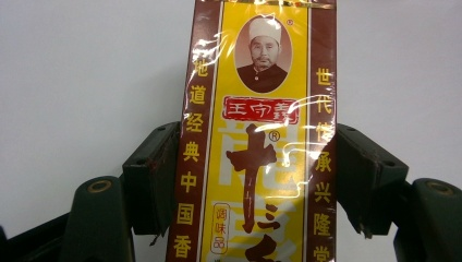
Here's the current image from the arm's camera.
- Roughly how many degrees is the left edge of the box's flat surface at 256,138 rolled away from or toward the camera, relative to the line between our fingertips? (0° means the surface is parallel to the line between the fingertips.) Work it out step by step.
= Normal (right, down, forward): x=0.03, y=-0.18, z=-0.98
Line between the fingertips: x=1.00, y=0.00, z=0.00
Result: Toward by 2 deg.
